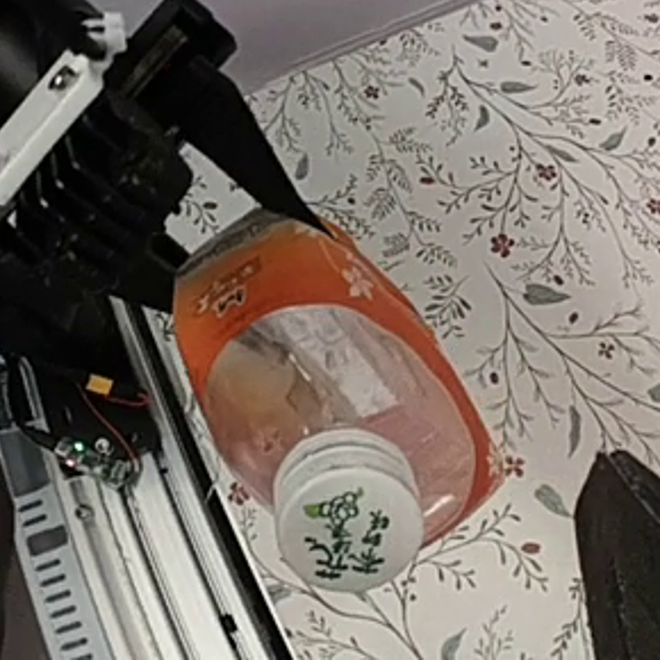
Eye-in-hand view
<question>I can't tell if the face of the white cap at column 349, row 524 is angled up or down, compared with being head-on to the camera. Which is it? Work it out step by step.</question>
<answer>Normal (right, down, forward): (0.05, 0.11, -0.99)
Result: Down.</answer>
